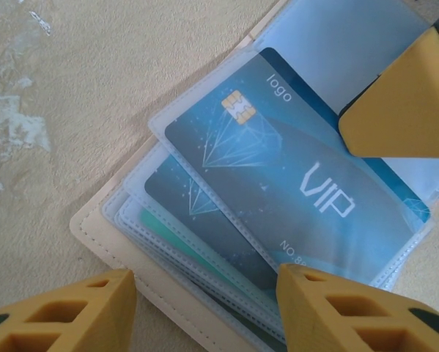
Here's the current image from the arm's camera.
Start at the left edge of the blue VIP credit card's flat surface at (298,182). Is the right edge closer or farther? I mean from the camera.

farther

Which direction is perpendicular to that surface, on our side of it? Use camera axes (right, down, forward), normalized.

x=0.17, y=-0.12, z=-0.98

